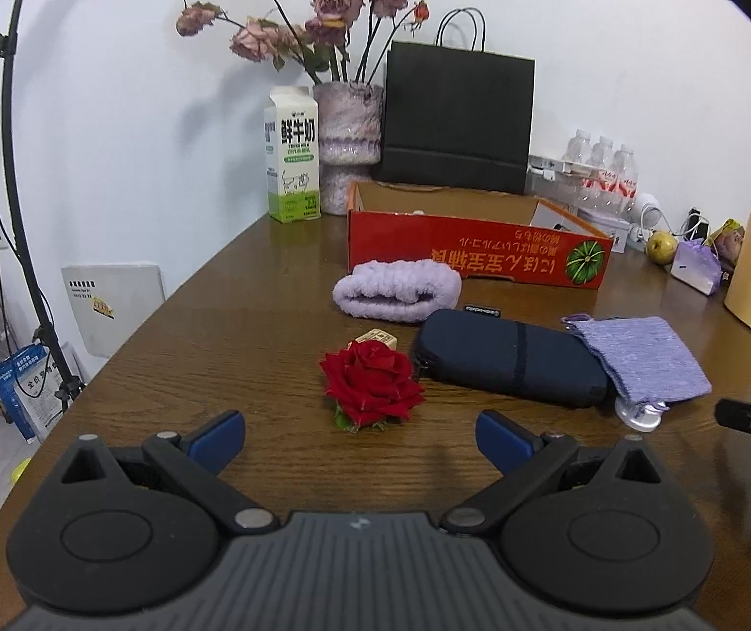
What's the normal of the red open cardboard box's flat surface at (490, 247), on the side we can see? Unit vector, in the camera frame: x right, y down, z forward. (0.03, 0.52, -0.85)
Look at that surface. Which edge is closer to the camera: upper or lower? the upper edge
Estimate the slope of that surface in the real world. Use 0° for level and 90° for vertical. 88°
